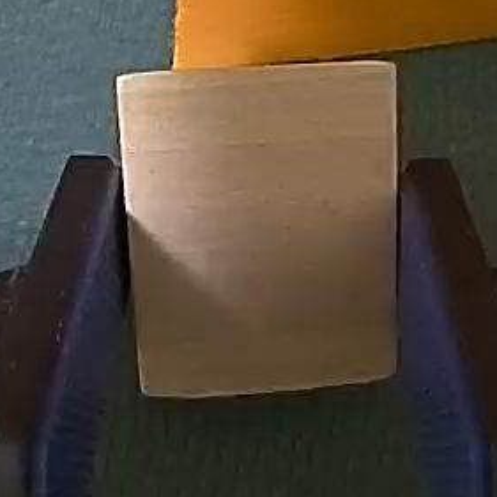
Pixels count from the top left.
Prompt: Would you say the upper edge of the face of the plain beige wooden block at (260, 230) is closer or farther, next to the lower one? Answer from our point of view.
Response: closer

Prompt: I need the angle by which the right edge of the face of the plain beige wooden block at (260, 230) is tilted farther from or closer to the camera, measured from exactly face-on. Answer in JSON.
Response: {"direction": "farther", "degrees": 3}

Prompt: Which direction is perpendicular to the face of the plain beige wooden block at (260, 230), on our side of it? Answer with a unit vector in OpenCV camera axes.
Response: x=0.03, y=0.38, z=-0.93

